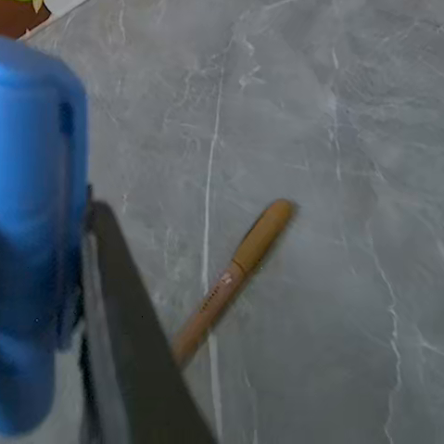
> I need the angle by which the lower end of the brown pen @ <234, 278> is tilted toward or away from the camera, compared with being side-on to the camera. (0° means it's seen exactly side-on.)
toward by 18°
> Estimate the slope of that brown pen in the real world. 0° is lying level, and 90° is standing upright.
1°
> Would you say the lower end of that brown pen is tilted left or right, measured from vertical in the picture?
left
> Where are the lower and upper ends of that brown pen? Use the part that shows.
<176, 361> and <289, 199>
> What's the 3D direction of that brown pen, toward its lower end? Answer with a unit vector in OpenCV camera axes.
(-0.61, 0.71, -0.35)
